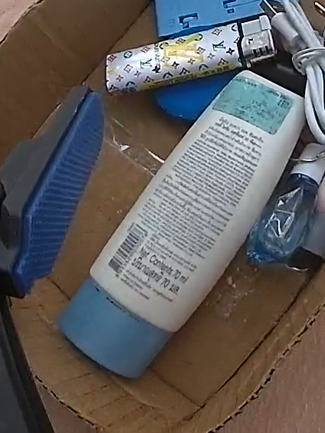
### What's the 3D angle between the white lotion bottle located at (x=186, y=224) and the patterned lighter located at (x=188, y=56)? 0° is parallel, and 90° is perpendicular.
50 degrees

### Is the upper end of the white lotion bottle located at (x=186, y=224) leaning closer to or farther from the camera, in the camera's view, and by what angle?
closer by 2 degrees

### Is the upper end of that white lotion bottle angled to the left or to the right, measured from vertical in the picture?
right

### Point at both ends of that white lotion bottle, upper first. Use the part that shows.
(x=271, y=80) and (x=95, y=361)

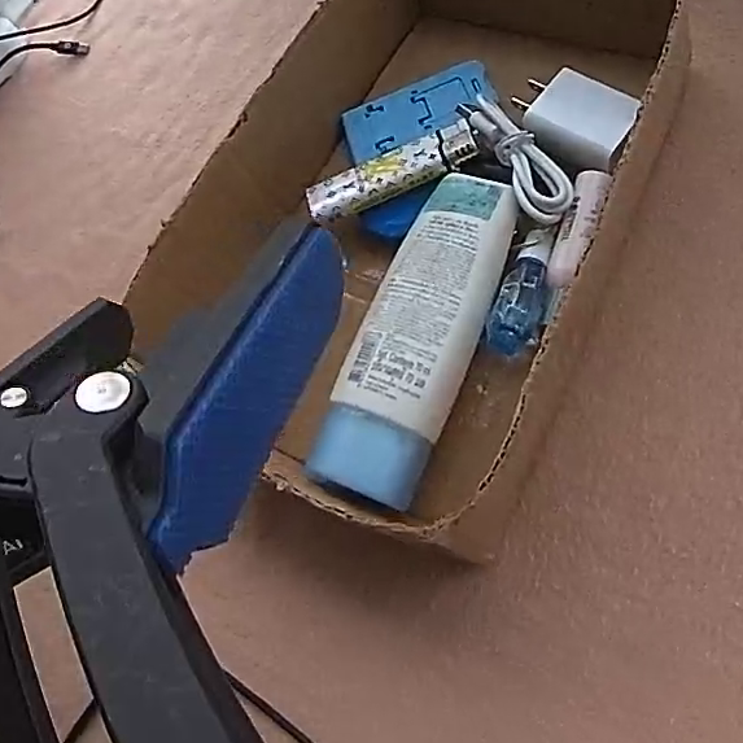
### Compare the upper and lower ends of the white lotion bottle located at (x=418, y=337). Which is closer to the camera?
lower

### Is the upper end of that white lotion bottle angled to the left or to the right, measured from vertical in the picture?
right

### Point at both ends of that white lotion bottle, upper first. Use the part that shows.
(x=487, y=176) and (x=352, y=497)

